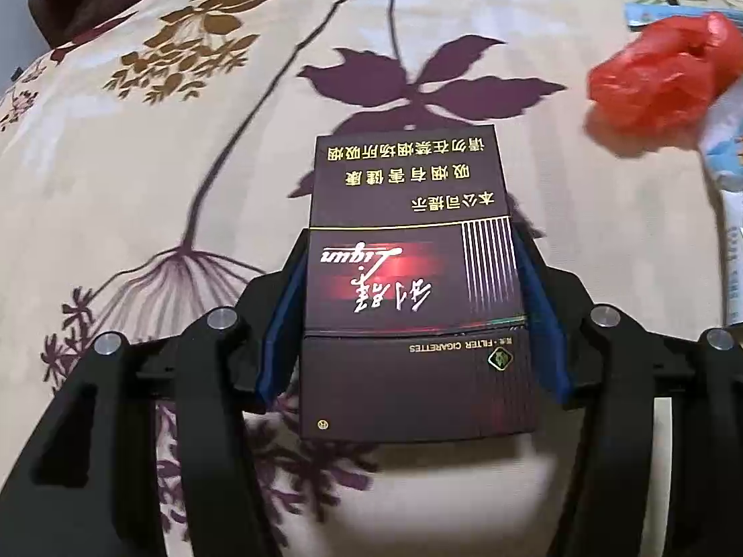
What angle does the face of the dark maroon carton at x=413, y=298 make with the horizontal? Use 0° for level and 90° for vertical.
5 deg.
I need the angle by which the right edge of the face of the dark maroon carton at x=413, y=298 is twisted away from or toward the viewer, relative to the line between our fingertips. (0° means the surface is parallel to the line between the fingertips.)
4 deg toward the viewer.
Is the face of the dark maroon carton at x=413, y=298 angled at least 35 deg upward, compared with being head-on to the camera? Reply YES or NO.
NO
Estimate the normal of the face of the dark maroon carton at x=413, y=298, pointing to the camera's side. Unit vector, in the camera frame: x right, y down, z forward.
(-0.14, -0.32, -0.94)
